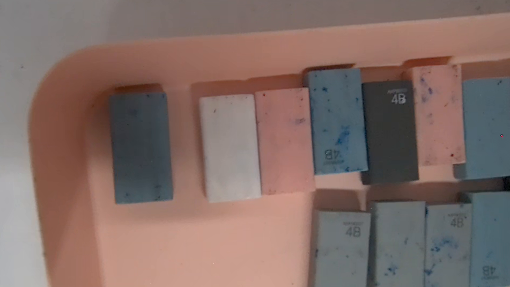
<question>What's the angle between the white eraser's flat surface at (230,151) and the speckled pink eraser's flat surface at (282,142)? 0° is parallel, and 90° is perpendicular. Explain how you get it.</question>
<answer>Normal (right, down, forward): x=0.21, y=-0.03, z=-0.98
Other normal: x=0.19, y=-0.02, z=-0.98
Result: 1 degree.</answer>
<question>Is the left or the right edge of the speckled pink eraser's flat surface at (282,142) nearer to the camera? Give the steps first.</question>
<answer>Normal (right, down, forward): x=0.19, y=-0.02, z=-0.98
Result: Left.</answer>
